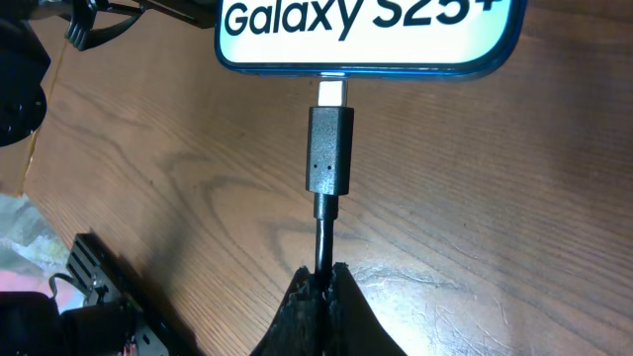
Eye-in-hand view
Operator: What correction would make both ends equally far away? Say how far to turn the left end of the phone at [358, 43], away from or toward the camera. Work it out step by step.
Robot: Ends: left [214, 43]; right [517, 45]
Axis, right to left (right, down, forward): [-0.90, -0.18, 0.40]
Result: turn it toward the camera by 23°
